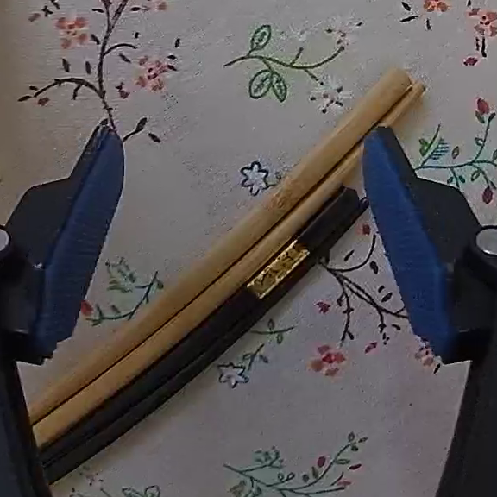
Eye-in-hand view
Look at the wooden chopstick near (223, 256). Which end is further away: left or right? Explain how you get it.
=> Ends: right (404, 72); left (28, 416)
Axis, left to right (right, down, forward): [0.70, -0.69, -0.18]
Result: Left.
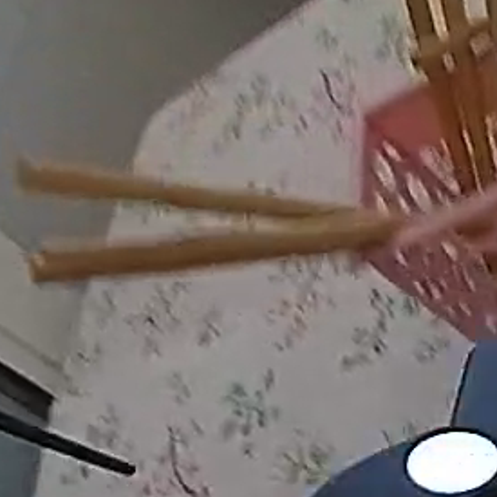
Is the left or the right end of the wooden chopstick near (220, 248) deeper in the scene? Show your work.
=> Ends: left (28, 267); right (414, 224)
Axis, right to left (right, down, forward): [-0.90, 0.12, -0.42]
Result: Right.
